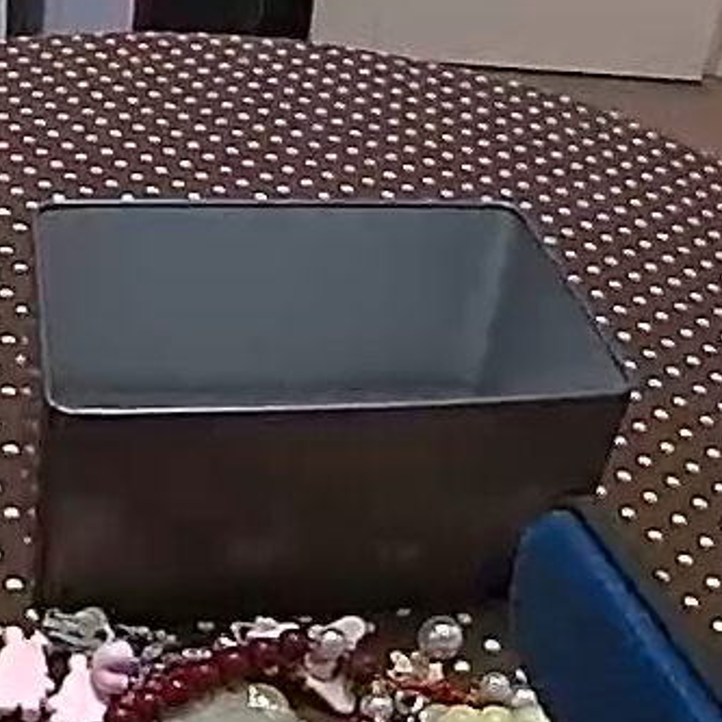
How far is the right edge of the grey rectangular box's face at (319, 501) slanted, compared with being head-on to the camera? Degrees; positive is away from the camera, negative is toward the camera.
16

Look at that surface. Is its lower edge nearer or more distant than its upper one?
more distant

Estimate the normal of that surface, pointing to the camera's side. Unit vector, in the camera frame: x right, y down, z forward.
(0.24, 0.57, -0.79)

